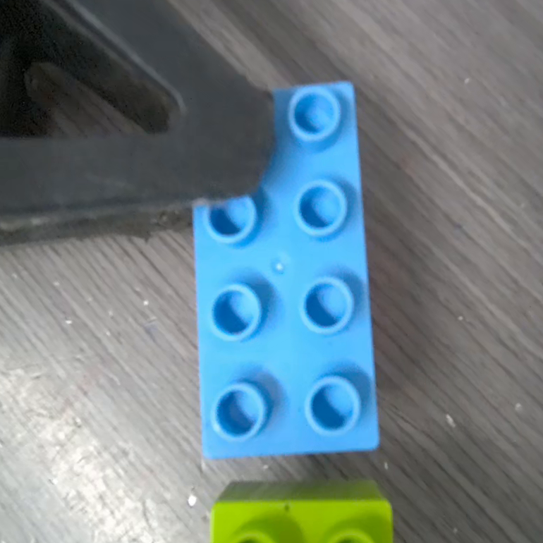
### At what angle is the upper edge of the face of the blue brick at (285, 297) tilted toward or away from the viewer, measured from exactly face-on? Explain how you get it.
Normal (right, down, forward): (-0.13, -0.15, -0.98)
Result: 6 degrees away.

